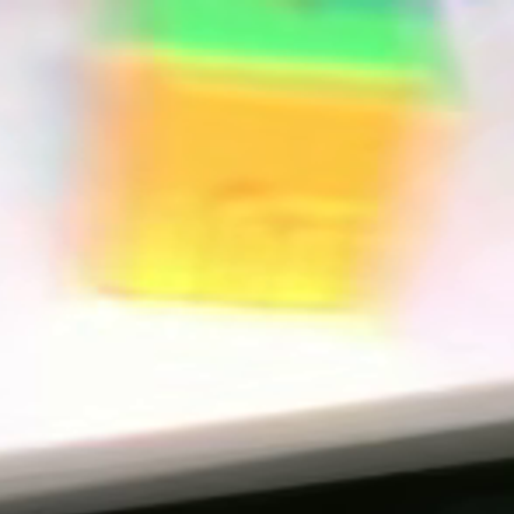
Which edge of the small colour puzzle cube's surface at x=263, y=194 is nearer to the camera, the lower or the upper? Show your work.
Normal (right, down, forward): (0.07, 0.69, -0.72)
Result: The upper edge
